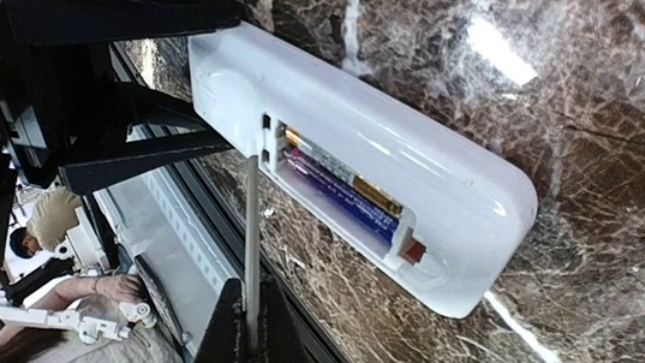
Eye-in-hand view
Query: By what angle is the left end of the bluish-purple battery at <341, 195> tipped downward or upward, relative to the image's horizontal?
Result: 37° upward.
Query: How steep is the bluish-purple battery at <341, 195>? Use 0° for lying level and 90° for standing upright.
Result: 1°.
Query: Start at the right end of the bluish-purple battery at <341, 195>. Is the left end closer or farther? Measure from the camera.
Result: Farther.
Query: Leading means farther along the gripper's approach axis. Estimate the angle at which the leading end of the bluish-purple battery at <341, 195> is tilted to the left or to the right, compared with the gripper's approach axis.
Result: 37° to the left.
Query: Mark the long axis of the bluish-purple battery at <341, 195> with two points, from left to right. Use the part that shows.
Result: <288, 154> and <395, 235>
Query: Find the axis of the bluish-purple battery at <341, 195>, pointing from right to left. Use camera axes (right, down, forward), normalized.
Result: x=-0.70, y=-0.54, z=0.46
